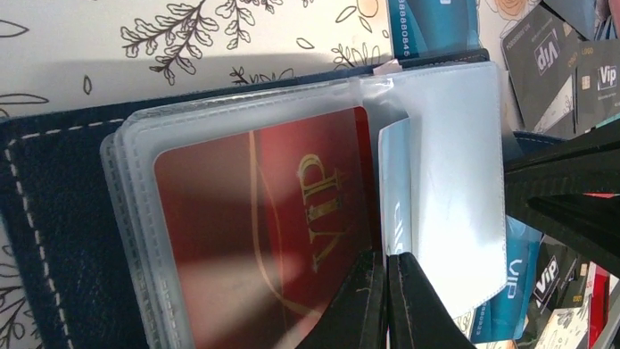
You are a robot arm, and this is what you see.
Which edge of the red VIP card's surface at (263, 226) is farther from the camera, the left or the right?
the right edge
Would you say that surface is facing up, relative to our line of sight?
no
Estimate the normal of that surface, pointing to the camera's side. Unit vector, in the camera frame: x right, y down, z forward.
x=0.55, y=0.07, z=-0.83
